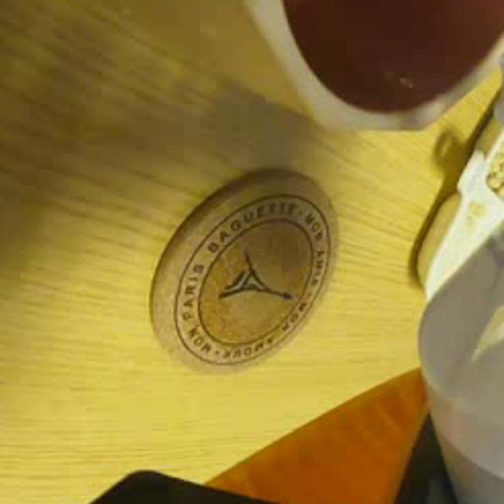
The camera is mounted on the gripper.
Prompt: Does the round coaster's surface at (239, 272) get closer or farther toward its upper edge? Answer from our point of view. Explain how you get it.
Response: Normal (right, down, forward): (0.68, 0.34, -0.65)
Result: Closer.

